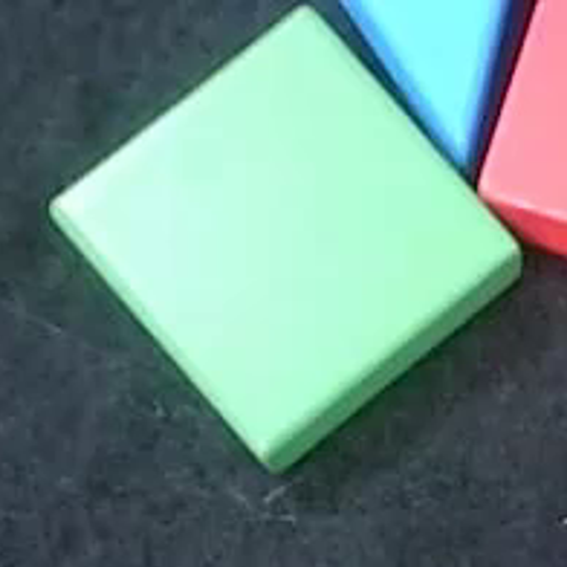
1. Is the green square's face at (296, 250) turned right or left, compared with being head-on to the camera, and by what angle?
left by 10 degrees
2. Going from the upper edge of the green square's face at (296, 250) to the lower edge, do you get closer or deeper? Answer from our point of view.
closer
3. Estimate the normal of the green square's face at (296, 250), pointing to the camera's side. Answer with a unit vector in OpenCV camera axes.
(-0.17, -0.37, -0.91)
